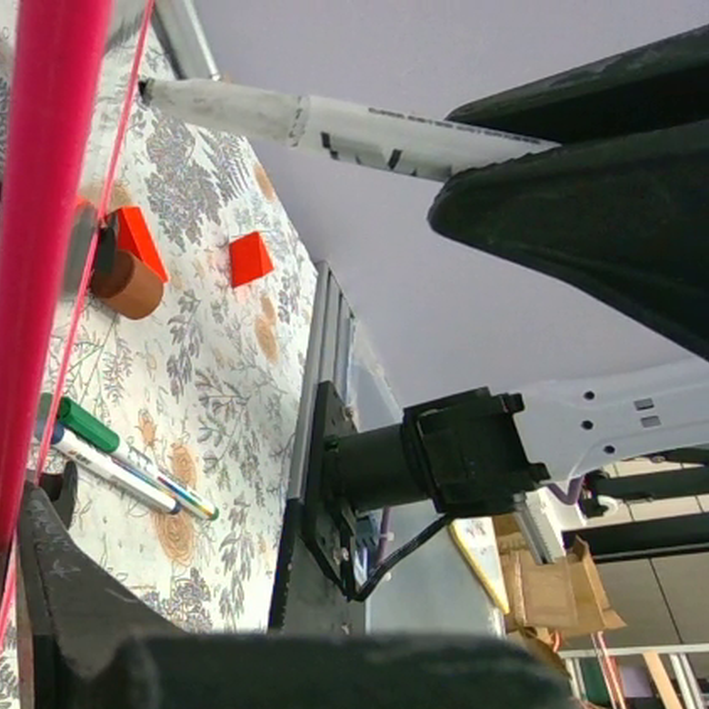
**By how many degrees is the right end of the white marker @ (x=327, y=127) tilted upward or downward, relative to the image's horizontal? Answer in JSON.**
{"direction": "down", "degrees": 11}

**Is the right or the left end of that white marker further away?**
right

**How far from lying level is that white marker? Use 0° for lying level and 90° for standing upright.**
44°

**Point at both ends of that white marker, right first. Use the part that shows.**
(x=545, y=169) and (x=138, y=91)

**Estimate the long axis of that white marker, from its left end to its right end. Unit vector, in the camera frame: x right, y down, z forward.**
x=0.92, y=0.24, z=0.32

